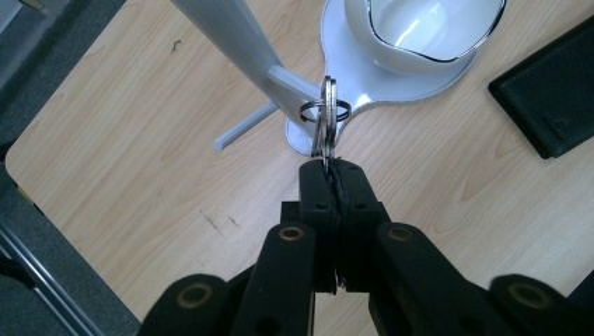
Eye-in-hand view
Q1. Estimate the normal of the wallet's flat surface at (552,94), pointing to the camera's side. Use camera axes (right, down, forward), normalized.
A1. [-0.16, -0.07, -0.98]

